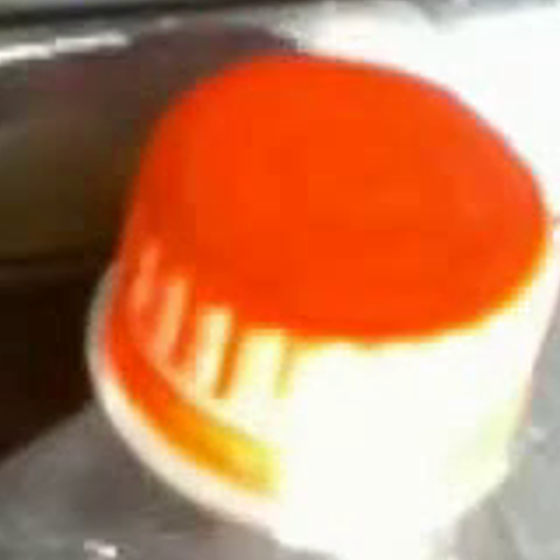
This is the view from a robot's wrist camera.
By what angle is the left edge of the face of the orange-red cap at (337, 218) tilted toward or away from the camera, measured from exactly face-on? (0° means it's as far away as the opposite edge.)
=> 7° toward the camera
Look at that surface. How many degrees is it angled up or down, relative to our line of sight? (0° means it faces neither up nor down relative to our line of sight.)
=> 44° up
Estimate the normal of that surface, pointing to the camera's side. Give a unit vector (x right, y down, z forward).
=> x=0.07, y=-0.67, z=-0.74
